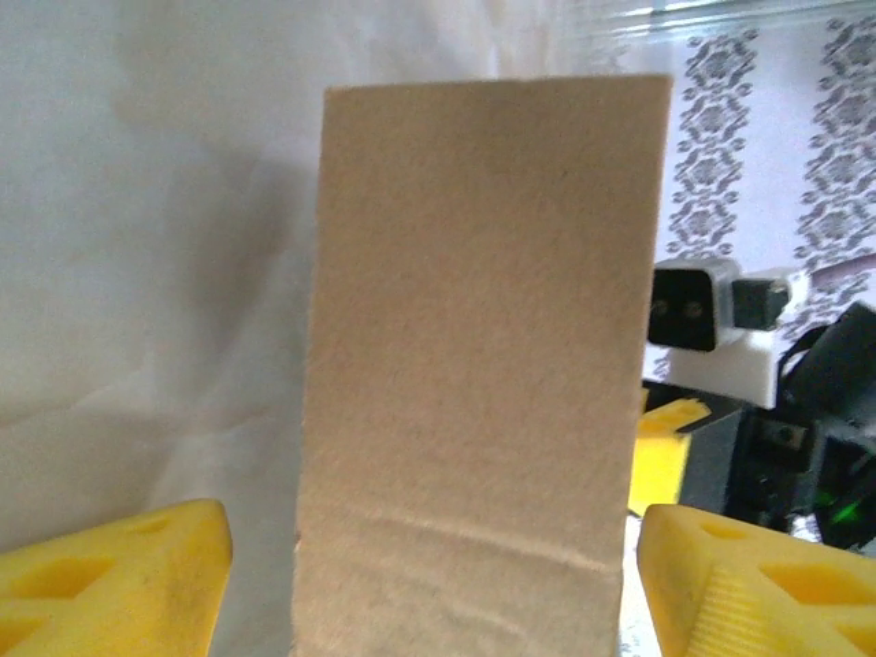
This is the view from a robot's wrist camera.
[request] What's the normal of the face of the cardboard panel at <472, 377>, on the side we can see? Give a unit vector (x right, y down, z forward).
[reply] [-0.27, 0.10, -0.96]
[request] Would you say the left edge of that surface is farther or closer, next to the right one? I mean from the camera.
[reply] Farther
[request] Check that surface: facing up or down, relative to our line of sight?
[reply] Down
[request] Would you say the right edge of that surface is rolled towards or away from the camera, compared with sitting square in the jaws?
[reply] Towards the camera
